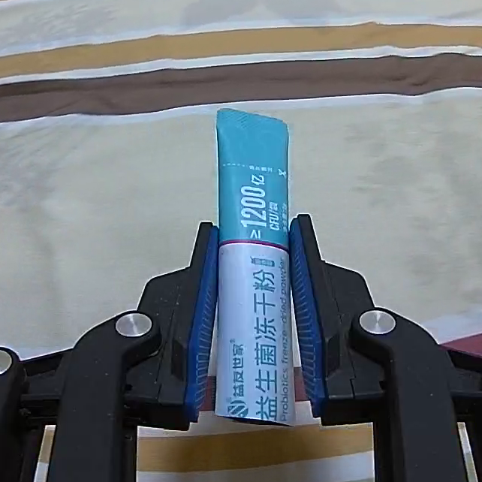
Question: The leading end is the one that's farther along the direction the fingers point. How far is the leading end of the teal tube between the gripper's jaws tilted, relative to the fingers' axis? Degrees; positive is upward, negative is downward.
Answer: 31

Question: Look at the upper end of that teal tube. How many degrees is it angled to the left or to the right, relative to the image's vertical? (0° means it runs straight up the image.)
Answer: 0 deg

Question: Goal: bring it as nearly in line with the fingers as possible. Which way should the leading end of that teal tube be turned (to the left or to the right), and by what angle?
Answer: 0 deg

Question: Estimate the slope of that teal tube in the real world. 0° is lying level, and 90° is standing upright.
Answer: 1 deg

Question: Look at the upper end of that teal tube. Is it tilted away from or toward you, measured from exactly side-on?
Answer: away

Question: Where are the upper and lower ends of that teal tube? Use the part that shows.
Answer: column 252, row 109 and column 253, row 424

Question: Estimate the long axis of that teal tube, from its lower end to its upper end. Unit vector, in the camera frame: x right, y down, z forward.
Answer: x=0.01, y=-0.88, z=0.48

